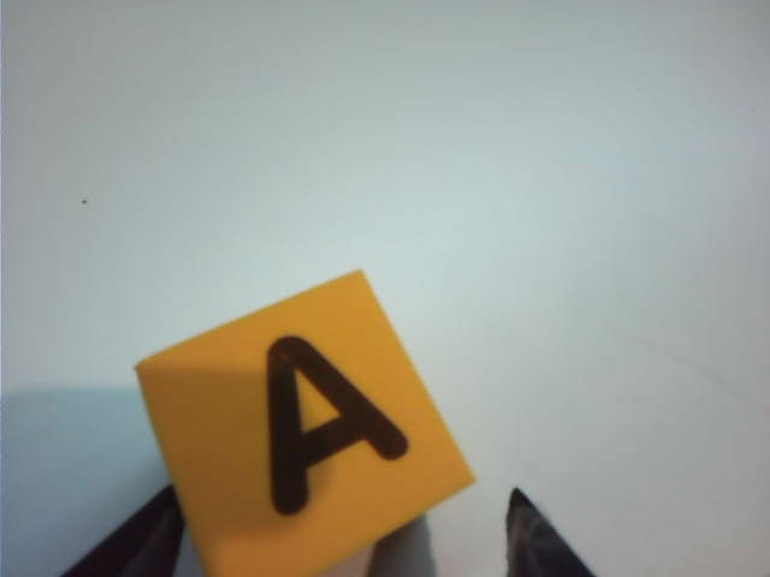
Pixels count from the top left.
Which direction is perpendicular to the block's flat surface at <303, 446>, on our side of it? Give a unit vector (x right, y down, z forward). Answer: (0.12, -0.40, -0.91)
